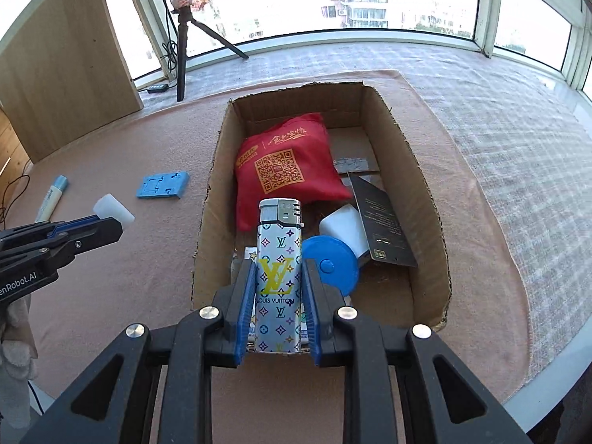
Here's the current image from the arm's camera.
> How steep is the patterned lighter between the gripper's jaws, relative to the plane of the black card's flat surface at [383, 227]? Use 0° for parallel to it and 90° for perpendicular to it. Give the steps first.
Ends: upper [280, 198]; lower [277, 352]
Axis, lower to upper (right, down, forward): [0.00, -0.95, 0.30]
Other normal: [0.43, -0.61, -0.67]
Result: 22°
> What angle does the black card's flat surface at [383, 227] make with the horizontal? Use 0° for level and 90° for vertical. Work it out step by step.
Normal (right, down, forward): [0.43, -0.61, -0.67]
Up: [-0.11, -0.49, -0.86]
Result: 34°
